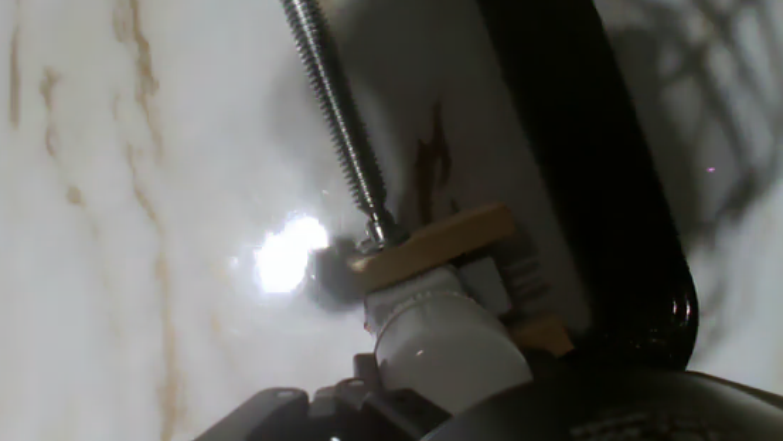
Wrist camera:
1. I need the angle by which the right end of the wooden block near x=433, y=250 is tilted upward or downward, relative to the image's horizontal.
23° up
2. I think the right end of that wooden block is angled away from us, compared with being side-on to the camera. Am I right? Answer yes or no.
yes
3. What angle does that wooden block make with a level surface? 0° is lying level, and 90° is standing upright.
20°
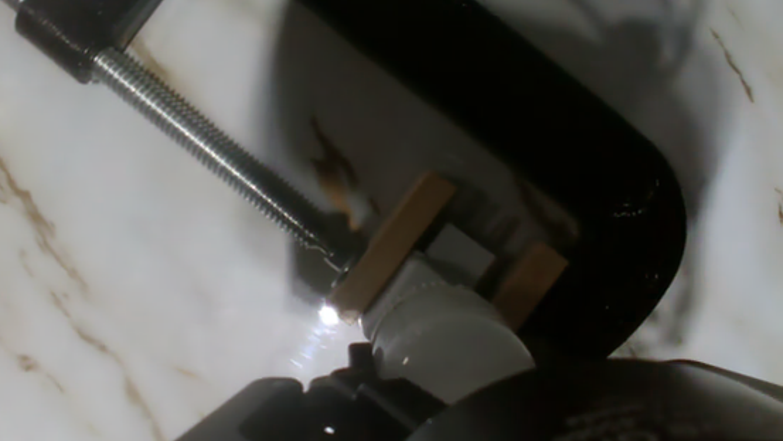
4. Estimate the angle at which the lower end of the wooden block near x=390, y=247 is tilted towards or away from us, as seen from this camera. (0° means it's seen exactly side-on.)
0°
